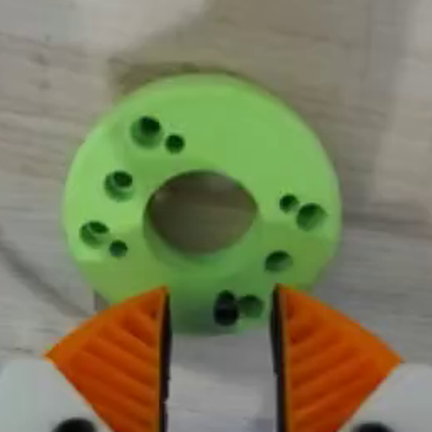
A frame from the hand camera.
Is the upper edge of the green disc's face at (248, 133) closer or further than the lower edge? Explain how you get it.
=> Normal (right, down, forward): (0.01, 0.40, -0.92)
Result: closer
